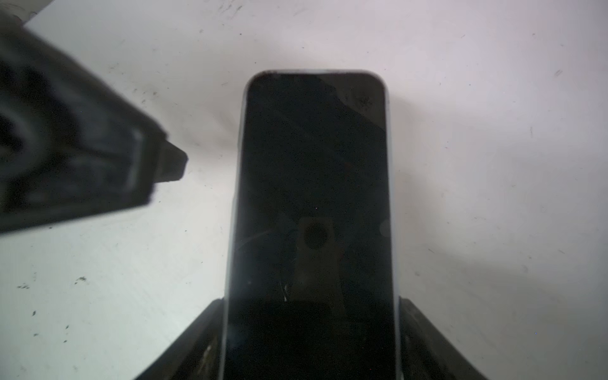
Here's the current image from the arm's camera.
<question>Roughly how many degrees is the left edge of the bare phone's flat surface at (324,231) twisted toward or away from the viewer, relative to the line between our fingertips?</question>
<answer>Away by 2°.</answer>
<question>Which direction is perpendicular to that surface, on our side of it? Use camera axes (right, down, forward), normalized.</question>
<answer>x=-0.05, y=-0.20, z=-0.98</answer>
